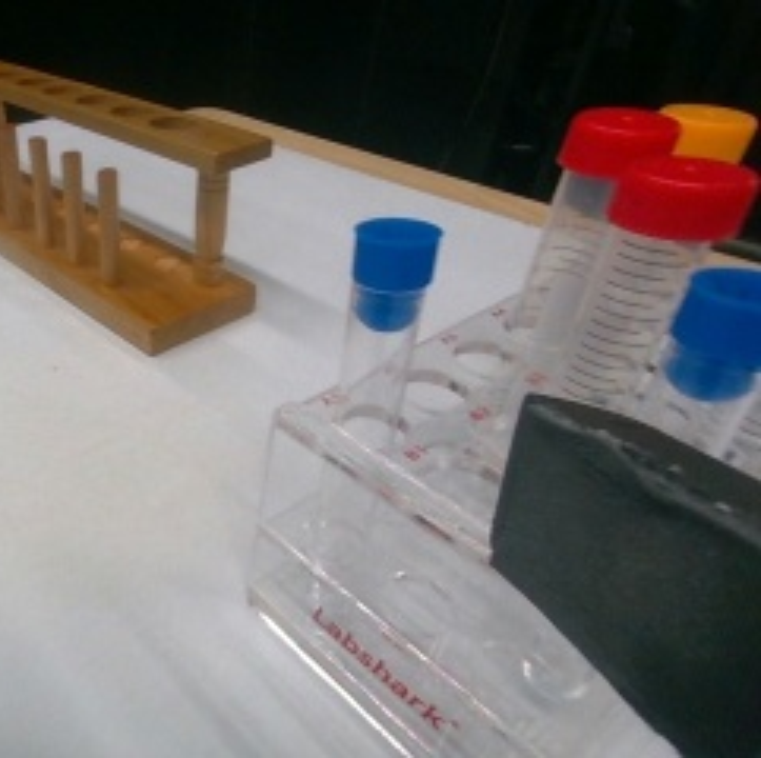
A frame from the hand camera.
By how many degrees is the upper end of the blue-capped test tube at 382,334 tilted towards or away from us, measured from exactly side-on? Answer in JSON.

{"direction": "towards", "degrees": 37}

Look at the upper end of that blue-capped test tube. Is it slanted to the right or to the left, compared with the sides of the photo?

Right

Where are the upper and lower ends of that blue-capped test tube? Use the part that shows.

401,218 and 364,445

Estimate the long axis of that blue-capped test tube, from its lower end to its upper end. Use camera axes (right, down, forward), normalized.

x=0.12, y=-0.76, z=-0.64

